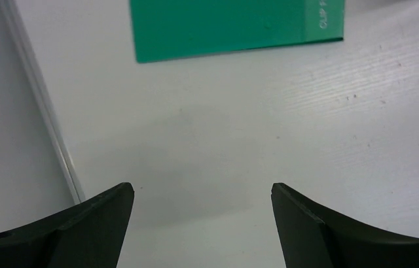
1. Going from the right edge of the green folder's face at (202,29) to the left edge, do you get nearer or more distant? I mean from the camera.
more distant
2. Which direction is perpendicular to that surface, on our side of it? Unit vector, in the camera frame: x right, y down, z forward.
(-0.23, 0.12, -0.96)
